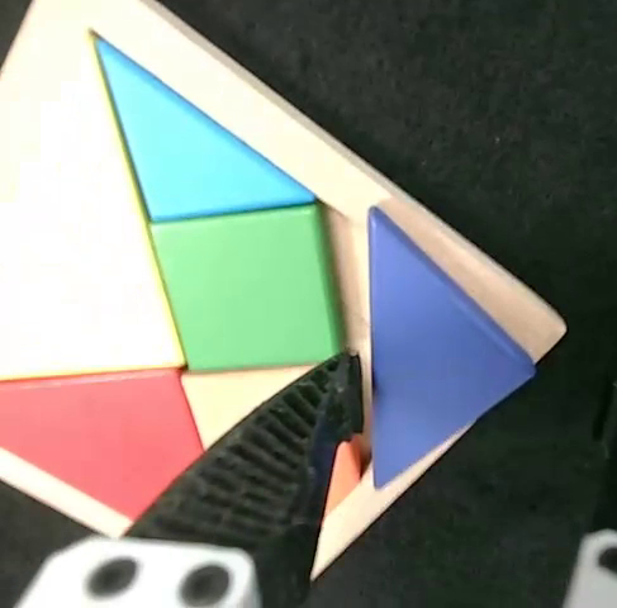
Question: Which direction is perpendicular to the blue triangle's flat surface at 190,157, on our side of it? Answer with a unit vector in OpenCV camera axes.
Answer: [-0.19, 0.42, -0.89]

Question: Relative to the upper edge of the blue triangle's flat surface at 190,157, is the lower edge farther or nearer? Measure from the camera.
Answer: Farther.

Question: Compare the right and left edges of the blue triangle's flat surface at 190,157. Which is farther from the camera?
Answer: The left edge.

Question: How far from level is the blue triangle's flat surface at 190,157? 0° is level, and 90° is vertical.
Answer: 2°.

